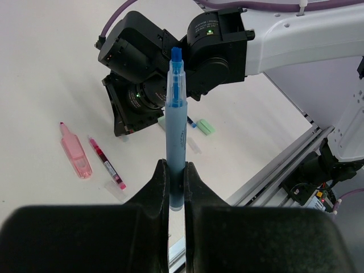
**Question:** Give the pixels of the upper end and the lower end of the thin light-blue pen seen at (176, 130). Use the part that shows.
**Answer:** (176, 47) and (176, 210)

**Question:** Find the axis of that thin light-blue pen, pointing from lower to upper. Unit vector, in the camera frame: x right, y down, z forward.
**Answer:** (0.01, -0.86, -0.52)

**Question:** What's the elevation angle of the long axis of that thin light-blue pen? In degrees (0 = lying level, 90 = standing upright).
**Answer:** 58°

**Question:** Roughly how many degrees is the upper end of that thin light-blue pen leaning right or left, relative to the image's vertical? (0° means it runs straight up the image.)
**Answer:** 0°

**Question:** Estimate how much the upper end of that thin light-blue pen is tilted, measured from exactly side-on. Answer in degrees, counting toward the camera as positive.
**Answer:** 34

